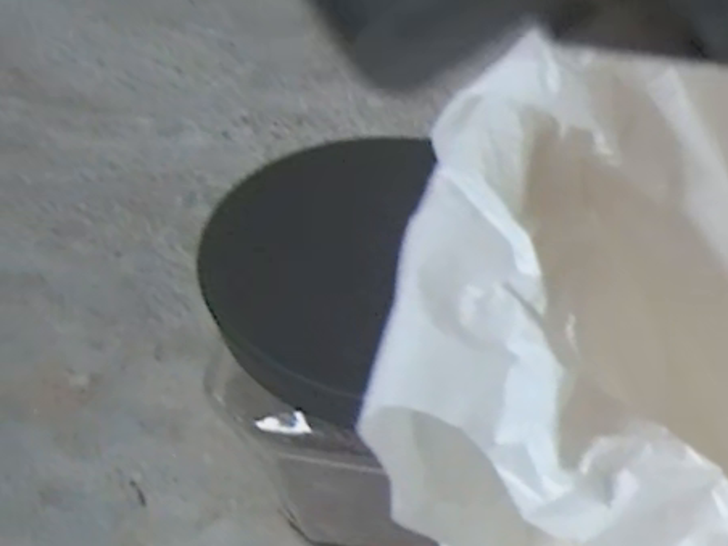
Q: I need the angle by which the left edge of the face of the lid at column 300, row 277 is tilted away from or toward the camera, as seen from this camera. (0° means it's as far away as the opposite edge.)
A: Away by 7 degrees.
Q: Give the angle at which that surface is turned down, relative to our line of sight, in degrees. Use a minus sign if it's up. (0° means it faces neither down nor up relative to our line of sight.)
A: -35
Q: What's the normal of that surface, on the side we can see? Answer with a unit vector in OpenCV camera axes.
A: x=-0.07, y=-0.57, z=-0.82
